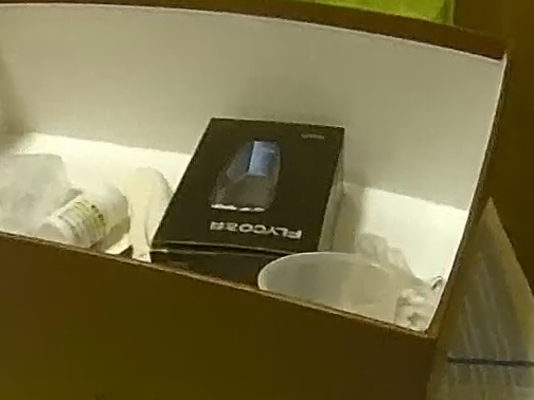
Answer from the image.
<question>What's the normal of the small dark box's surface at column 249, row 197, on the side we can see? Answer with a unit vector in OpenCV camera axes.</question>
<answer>x=-0.02, y=-0.82, z=-0.57</answer>
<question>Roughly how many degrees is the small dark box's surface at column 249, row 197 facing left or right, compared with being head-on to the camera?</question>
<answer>4° left</answer>
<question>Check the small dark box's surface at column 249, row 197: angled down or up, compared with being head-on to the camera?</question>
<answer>Up</answer>
